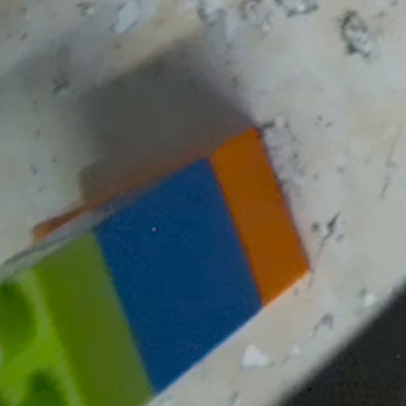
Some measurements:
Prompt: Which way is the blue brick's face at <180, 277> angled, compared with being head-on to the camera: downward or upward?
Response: Up.

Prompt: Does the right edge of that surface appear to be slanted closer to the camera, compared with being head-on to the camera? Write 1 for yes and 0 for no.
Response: 0

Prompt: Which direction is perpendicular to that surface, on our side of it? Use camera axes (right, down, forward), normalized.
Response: (0.66, -0.25, -0.71)

